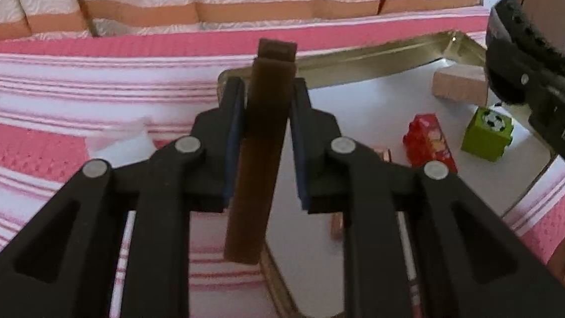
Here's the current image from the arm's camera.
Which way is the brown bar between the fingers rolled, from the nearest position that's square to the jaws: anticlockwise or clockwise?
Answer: clockwise
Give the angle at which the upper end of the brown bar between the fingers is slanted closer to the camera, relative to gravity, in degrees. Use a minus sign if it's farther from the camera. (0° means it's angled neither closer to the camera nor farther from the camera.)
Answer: -31
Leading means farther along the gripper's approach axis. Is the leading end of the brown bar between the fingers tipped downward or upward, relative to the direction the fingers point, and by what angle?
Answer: 70 degrees upward
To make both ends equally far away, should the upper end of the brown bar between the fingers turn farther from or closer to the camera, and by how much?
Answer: turn it 26 degrees farther from the camera
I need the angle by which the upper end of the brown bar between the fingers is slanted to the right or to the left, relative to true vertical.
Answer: 10 degrees to the right
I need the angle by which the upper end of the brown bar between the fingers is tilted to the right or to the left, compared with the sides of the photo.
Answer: 11 degrees to the right
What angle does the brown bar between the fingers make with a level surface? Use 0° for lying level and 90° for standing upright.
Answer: 58 degrees
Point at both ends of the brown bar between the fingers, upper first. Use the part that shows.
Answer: (282, 41) and (239, 263)
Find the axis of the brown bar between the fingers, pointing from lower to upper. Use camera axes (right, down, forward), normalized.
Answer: x=0.18, y=-0.91, z=-0.38
